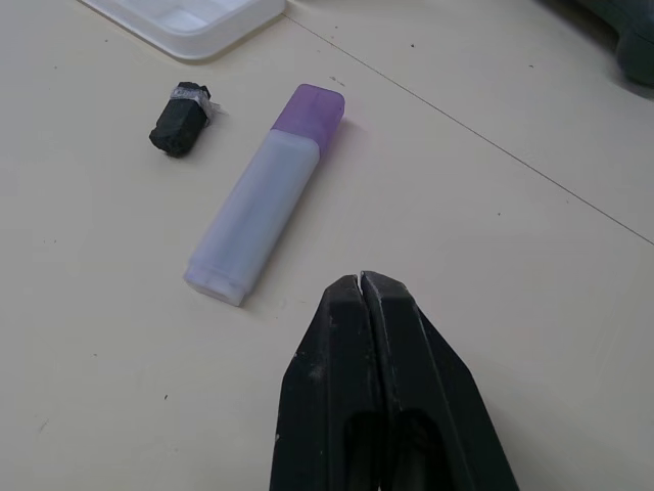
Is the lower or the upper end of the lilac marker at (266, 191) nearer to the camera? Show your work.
Ends: upper (325, 84); lower (210, 296)
Axis, lower to upper (right, down, forward): x=0.35, y=-0.82, z=0.46
Result: the lower end
